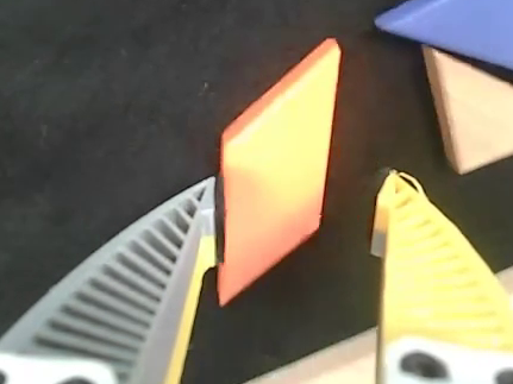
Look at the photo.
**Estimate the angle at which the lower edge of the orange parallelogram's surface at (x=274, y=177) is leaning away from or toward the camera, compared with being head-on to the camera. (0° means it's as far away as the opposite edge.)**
away from the camera by 34°

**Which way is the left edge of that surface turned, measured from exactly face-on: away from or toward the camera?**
toward the camera

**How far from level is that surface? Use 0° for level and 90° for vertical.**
11°

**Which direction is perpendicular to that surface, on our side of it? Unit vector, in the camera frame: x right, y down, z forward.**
[0.31, 0.55, -0.77]

